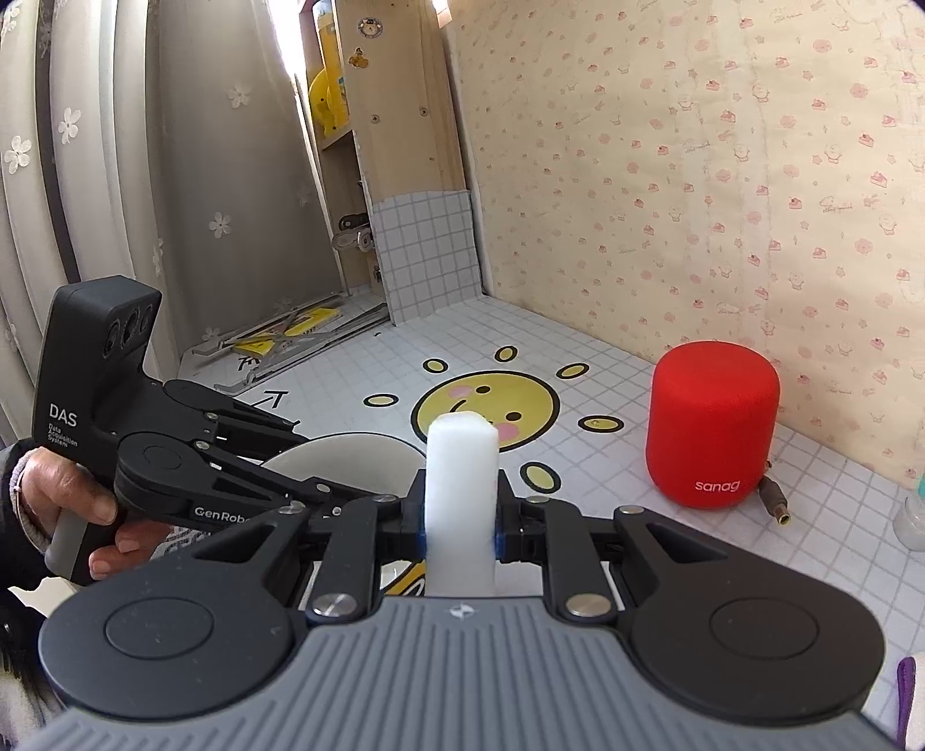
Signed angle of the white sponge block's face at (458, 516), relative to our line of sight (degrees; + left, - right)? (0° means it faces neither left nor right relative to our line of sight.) 2
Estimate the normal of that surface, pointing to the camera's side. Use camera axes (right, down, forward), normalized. (-0.02, -0.13, -0.99)
